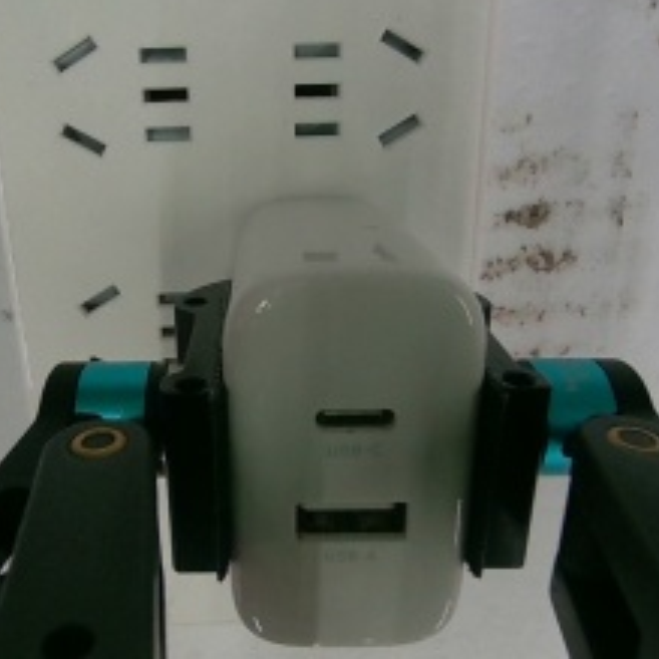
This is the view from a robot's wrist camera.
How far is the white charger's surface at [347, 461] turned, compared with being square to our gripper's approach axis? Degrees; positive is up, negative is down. 0
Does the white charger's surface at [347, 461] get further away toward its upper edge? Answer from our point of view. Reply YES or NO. NO
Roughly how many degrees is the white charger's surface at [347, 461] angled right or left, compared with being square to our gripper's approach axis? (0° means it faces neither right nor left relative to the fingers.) 0°
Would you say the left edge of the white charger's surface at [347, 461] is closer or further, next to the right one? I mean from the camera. closer
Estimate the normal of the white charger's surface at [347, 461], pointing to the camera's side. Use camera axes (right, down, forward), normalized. (0.11, 0.34, -0.94)
